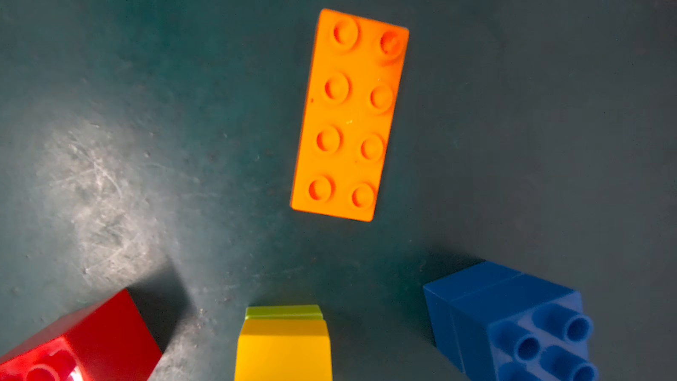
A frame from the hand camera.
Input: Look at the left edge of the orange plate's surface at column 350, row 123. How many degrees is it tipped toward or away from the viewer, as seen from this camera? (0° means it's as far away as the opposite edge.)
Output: toward the viewer by 21 degrees
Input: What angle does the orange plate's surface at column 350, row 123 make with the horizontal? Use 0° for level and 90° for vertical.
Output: 2 degrees
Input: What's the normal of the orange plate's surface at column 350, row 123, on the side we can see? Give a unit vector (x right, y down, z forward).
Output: x=0.32, y=0.02, z=-0.95
